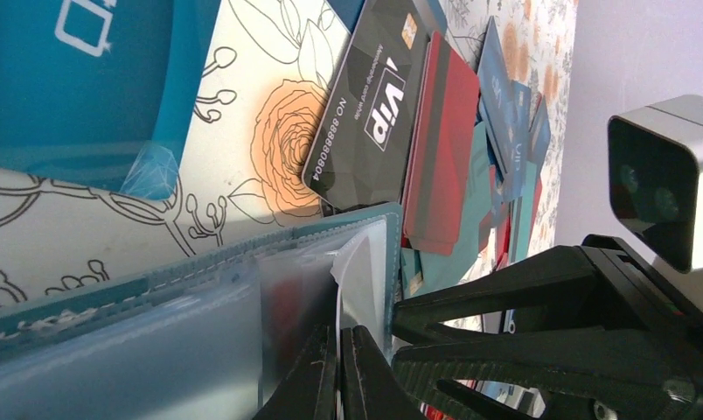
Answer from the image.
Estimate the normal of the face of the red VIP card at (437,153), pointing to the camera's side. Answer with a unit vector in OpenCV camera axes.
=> x=0.79, y=0.08, z=-0.61
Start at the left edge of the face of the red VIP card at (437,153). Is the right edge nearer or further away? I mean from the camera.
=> Further away.
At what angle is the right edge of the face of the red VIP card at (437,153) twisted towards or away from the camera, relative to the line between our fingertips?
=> Away from the camera by 51°.
